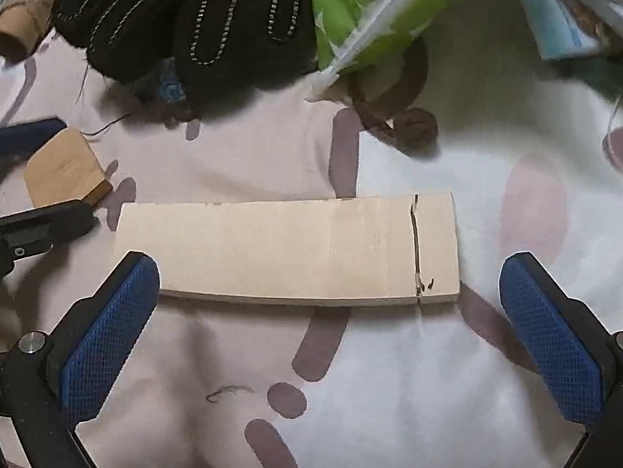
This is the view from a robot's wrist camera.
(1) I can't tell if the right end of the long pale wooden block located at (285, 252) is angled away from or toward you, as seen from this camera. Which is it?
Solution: Toward me
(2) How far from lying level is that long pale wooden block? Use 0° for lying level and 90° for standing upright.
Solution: 3°
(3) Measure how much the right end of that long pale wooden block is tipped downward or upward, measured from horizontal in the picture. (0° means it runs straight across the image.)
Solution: 1° downward
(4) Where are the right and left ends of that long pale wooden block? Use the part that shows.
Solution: (458, 250) and (114, 241)
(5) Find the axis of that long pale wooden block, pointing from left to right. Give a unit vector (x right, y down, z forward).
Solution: (0.97, 0.00, -0.25)
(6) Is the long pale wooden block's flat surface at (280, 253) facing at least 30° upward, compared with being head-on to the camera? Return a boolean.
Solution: False
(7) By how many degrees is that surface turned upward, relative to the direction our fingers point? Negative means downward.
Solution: 44
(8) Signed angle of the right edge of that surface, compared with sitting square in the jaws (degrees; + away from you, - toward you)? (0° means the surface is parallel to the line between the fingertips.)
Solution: -12
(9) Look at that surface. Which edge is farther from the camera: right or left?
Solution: The left edge
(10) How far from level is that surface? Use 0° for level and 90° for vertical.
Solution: 5°
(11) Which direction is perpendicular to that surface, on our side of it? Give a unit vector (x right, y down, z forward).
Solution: (-0.25, -0.26, -0.93)
